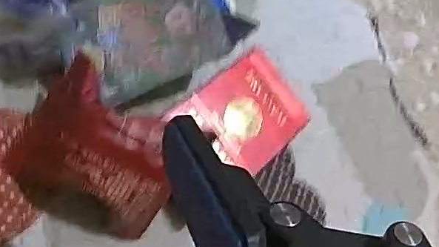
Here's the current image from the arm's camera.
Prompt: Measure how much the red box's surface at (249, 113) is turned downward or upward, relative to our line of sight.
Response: Up by 19°.

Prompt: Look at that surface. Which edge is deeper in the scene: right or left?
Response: Right.

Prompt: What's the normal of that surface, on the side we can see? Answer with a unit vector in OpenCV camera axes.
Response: x=0.44, y=-0.27, z=-0.86

